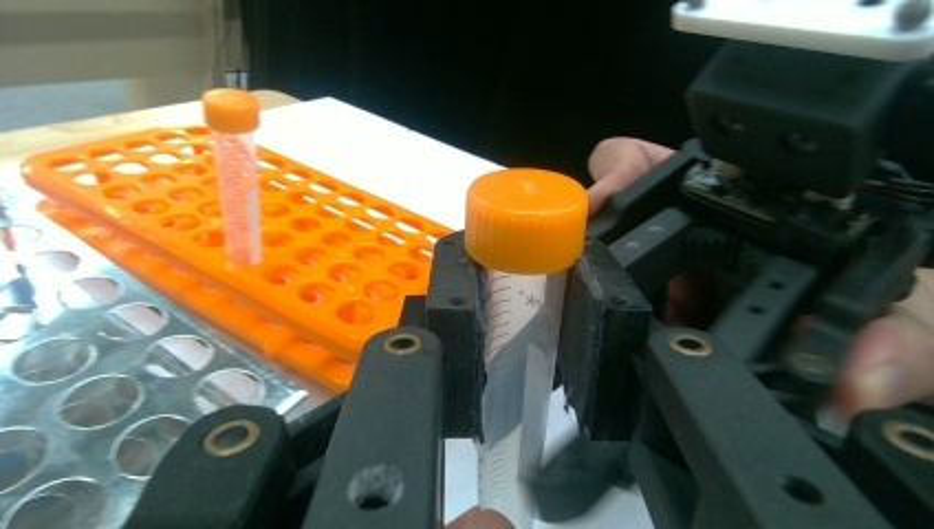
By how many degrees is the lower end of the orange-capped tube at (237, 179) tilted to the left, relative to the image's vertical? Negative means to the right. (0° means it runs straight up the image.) -6
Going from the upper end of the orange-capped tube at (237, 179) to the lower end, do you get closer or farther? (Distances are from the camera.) Farther
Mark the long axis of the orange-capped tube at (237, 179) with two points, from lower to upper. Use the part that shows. (246, 264) and (229, 89)
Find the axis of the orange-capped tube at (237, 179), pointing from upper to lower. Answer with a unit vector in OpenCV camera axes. (-0.22, 0.73, 0.64)
